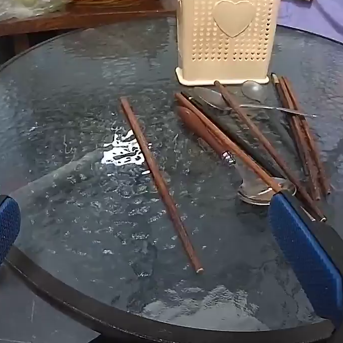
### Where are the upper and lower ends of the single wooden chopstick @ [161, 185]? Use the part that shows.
[123, 96] and [200, 272]

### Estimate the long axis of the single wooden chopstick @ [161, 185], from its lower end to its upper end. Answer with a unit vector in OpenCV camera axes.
[-0.32, -0.64, 0.70]

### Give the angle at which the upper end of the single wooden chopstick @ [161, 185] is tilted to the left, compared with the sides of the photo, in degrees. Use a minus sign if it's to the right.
24

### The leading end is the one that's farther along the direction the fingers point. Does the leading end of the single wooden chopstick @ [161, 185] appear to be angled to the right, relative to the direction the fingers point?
No.

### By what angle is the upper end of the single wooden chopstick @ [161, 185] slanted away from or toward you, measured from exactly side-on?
Away by 48 degrees.

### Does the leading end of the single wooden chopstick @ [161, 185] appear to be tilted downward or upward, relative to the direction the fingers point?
Up.

